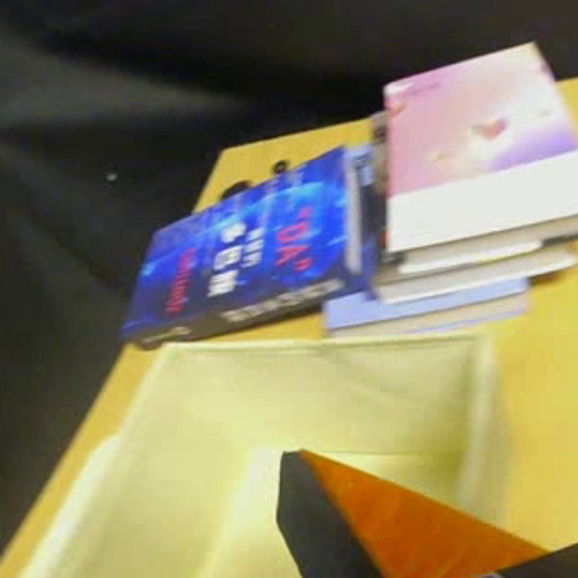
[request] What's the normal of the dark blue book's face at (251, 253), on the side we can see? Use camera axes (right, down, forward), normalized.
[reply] [-0.56, -0.54, -0.63]
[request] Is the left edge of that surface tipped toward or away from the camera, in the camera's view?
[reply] away
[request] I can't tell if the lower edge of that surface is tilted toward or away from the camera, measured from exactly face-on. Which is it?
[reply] toward
